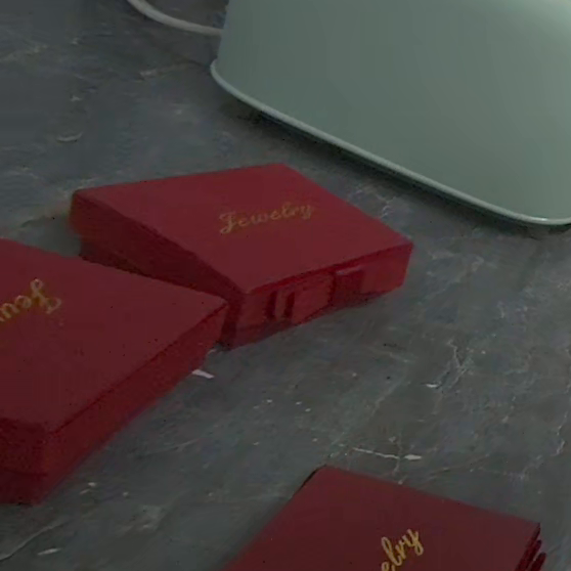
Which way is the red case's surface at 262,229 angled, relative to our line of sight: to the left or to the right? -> Right.
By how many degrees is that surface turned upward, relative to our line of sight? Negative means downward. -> 57
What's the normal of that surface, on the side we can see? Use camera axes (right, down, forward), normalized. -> x=0.15, y=-0.80, z=-0.58
